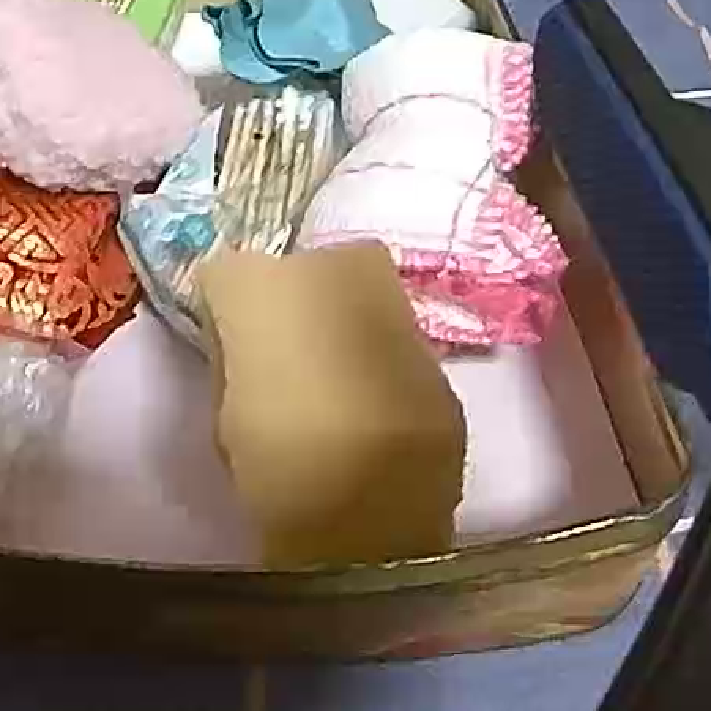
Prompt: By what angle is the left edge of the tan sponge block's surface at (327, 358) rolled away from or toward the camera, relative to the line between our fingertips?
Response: away from the camera by 5 deg

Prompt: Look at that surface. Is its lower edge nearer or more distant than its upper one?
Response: nearer

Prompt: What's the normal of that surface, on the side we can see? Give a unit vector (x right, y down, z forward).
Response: (-0.03, -0.68, -0.73)

